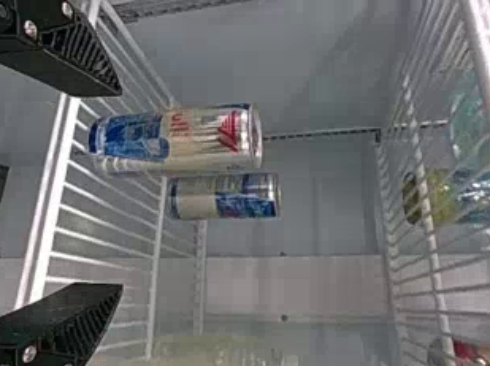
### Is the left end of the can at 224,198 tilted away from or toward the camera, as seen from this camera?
Away from the camera

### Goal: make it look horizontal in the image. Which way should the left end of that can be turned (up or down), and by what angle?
Turn it up by 3 degrees

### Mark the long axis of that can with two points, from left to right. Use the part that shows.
168,201 and 279,195

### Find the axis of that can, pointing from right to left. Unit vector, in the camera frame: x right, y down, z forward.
(-0.98, 0.06, 0.20)

